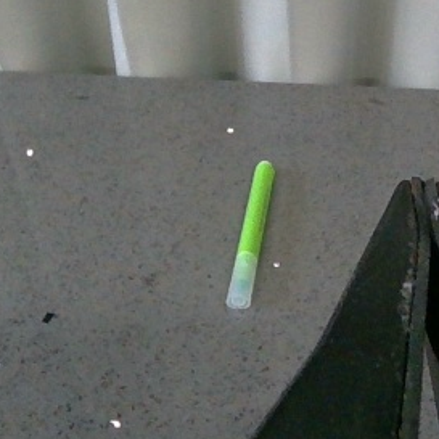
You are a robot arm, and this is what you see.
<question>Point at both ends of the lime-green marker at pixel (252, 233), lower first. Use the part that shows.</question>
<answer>(236, 308) and (266, 161)</answer>
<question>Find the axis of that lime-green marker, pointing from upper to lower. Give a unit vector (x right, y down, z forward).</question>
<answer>[-0.17, 0.70, -0.69]</answer>
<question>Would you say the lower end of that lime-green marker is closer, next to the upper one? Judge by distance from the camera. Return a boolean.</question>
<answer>true</answer>
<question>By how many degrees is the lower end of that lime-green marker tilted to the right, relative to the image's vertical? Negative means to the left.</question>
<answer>-11</answer>
